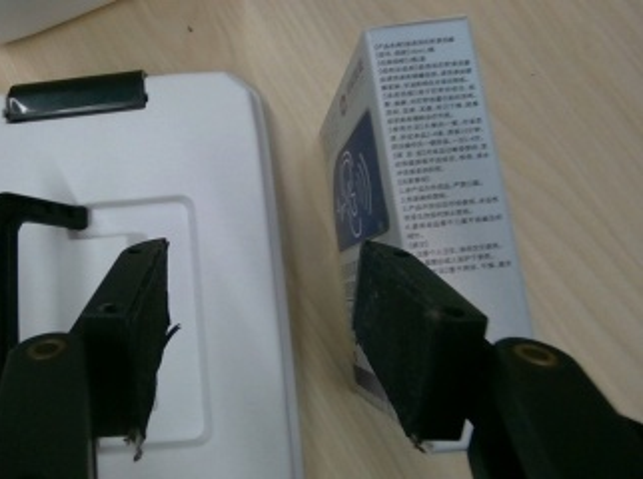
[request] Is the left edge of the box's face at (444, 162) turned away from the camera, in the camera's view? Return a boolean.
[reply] false
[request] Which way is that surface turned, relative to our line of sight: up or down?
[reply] up
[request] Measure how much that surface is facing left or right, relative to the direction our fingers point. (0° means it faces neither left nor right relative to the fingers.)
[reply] 2° left
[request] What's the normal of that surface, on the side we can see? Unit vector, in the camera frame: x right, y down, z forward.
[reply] x=0.20, y=-0.15, z=-0.97
